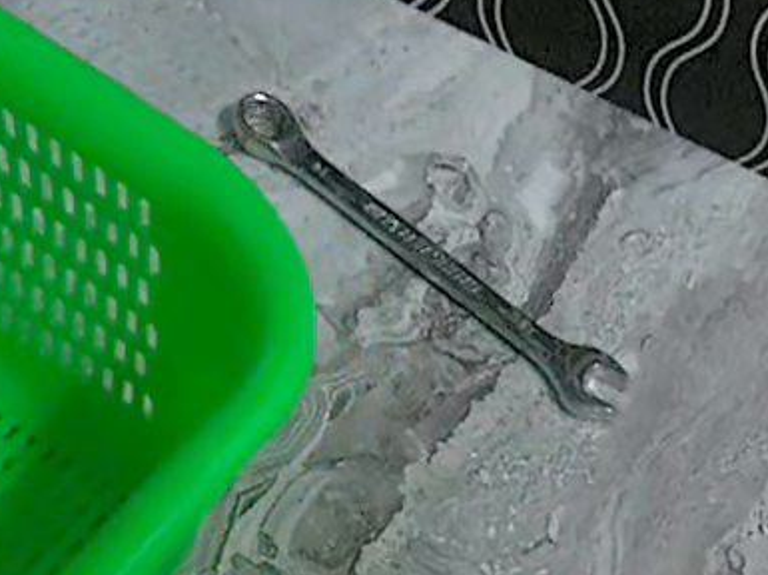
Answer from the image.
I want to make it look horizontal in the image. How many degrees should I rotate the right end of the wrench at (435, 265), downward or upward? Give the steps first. Ends: right (616, 408); left (232, 104)
Result: Turn it 38° upward.
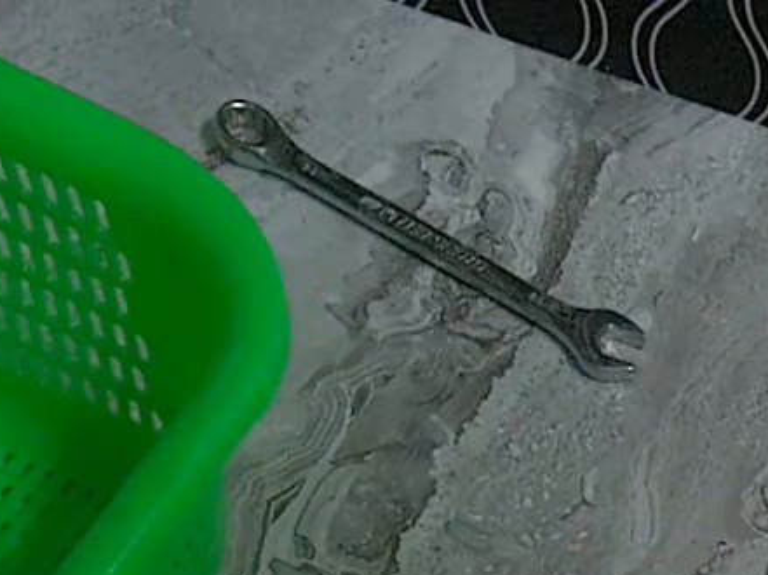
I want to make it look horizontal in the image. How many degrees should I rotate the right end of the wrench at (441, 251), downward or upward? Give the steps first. Ends: right (637, 366); left (210, 117)
Result: Turn it 30° upward.
